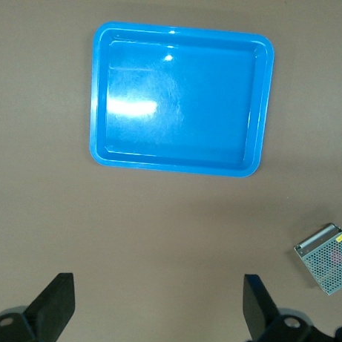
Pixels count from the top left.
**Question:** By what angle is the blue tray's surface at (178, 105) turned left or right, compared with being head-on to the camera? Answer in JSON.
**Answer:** {"direction": "none", "degrees": 0}

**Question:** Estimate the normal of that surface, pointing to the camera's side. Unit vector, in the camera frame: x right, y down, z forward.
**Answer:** [-0.02, 0.15, -0.99]

